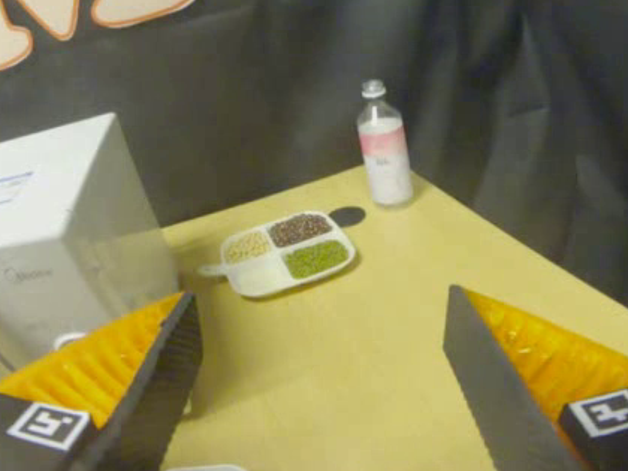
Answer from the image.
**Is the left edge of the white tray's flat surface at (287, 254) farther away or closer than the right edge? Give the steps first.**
Normal (right, down, forward): (-0.24, -0.75, -0.61)
Result: Farther away.

